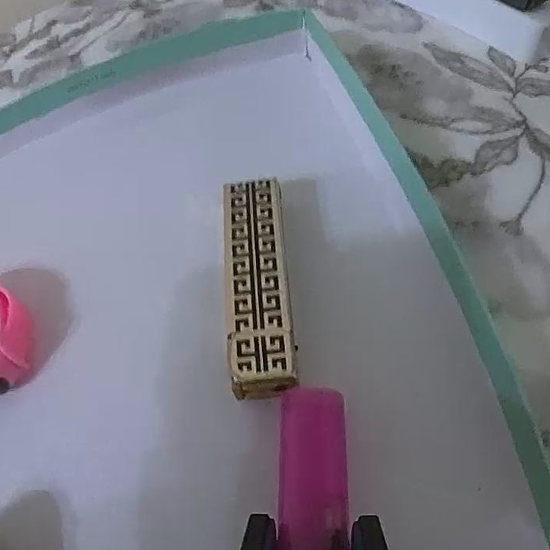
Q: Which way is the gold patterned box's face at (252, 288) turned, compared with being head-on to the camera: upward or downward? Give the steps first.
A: Normal (right, down, forward): (-0.13, -0.52, -0.85)
Result: Up
